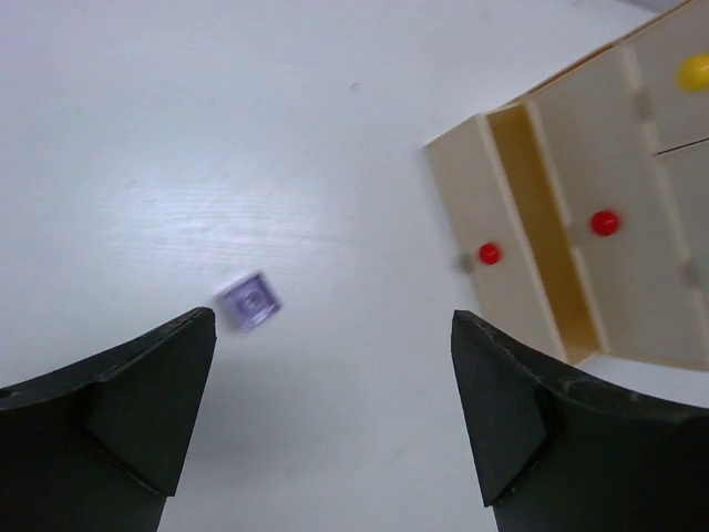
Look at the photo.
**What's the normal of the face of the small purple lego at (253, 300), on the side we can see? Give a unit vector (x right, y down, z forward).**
x=0.34, y=-0.05, z=-0.94

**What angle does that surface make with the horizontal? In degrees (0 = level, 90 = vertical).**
2 deg

